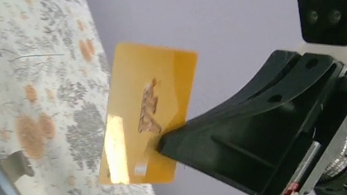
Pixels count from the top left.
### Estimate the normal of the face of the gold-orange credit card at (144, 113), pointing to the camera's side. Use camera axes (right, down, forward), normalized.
(0.48, 0.15, -0.87)

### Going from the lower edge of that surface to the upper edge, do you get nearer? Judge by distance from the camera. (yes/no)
yes

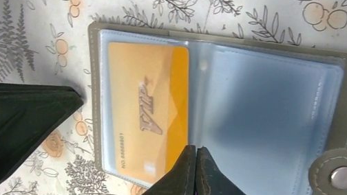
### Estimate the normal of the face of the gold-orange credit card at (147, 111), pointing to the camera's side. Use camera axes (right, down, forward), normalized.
(-0.57, 0.18, -0.80)

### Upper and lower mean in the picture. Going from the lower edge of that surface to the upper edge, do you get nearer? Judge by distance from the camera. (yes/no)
yes

